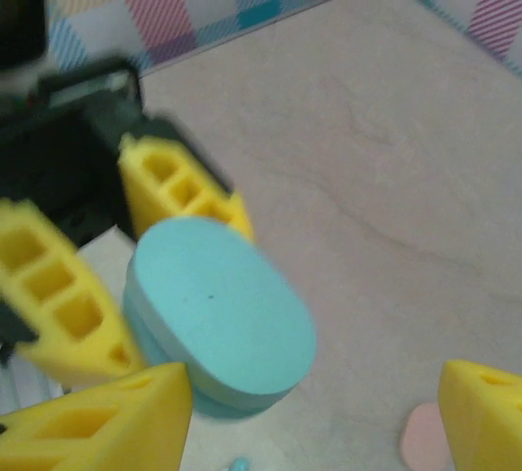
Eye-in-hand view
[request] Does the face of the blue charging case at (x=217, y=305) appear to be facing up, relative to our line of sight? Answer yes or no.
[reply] yes
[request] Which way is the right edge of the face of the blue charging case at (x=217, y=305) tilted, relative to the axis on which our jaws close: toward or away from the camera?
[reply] away
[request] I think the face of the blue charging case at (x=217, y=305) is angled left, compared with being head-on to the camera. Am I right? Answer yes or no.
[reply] no
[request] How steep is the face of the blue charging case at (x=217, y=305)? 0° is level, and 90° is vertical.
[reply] 27°
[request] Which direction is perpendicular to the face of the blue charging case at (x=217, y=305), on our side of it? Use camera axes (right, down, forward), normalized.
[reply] [0.28, -0.63, -0.73]
